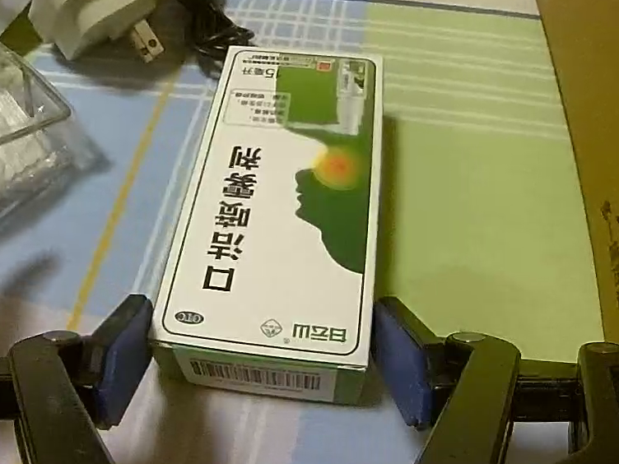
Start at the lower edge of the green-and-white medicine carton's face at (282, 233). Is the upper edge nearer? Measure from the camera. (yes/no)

no

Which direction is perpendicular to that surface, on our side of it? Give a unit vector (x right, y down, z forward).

(0.02, -0.53, -0.85)

